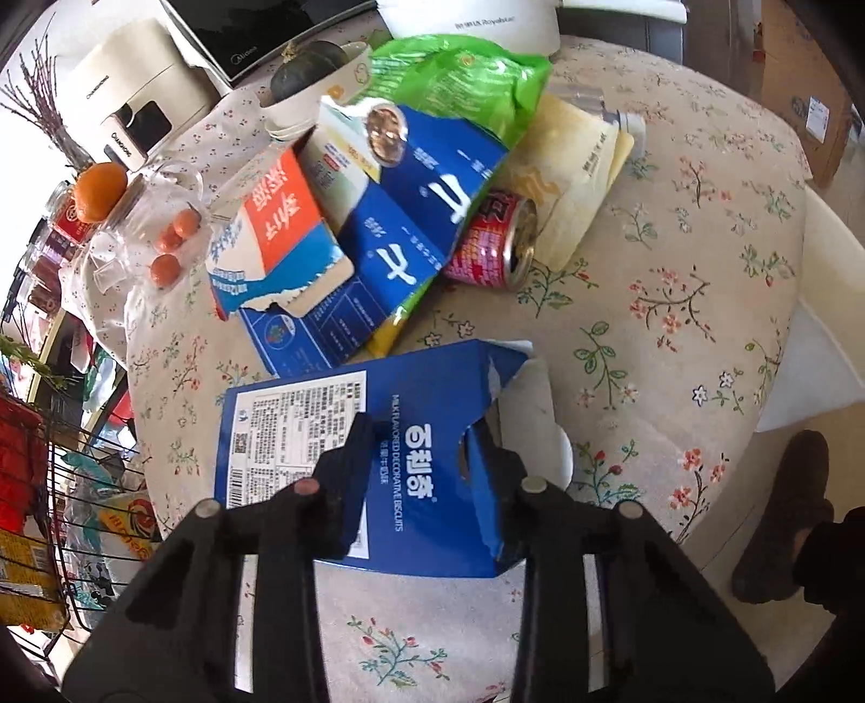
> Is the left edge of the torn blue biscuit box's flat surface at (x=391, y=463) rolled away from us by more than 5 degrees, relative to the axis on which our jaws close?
yes
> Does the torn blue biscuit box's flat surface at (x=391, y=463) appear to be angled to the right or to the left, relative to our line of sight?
left
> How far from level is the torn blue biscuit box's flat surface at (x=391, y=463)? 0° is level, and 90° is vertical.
6 degrees
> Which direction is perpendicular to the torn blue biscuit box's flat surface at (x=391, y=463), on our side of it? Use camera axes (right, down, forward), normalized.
(-0.37, -0.33, -0.87)
